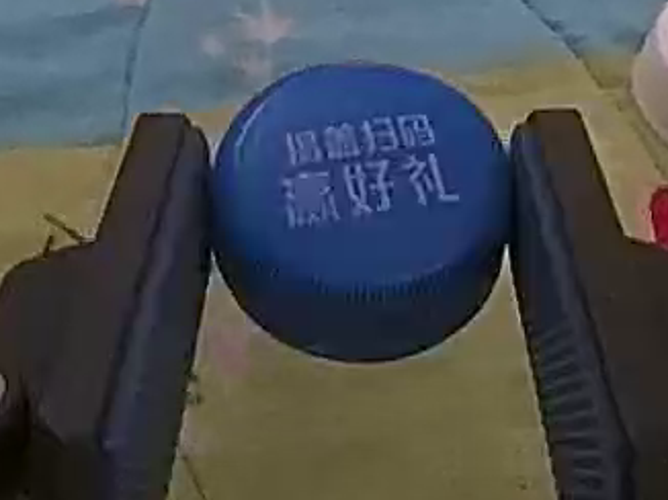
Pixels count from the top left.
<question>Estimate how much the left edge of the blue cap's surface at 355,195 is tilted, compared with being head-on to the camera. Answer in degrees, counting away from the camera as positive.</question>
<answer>-4</answer>
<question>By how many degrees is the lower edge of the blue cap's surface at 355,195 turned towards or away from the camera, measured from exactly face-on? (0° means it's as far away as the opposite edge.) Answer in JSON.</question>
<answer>{"direction": "towards", "degrees": 27}</answer>
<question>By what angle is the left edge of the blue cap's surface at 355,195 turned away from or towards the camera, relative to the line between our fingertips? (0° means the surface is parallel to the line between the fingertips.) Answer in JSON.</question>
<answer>{"direction": "towards", "degrees": 3}</answer>
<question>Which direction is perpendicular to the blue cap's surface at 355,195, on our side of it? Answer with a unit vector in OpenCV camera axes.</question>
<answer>[0.05, -0.42, -0.91]</answer>
